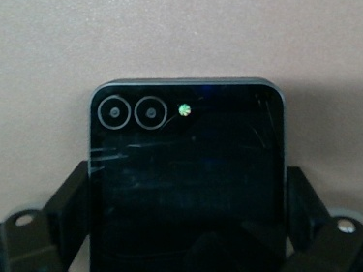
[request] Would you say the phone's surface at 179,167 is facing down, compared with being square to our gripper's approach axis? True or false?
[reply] False
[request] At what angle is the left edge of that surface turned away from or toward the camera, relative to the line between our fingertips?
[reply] 0 degrees
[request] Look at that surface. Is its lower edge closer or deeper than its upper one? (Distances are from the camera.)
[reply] Deeper
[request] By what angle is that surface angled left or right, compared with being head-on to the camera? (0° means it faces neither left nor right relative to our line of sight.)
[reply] Left by 6 degrees
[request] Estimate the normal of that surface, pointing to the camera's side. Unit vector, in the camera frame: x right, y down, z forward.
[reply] (-0.10, 0.20, -0.98)
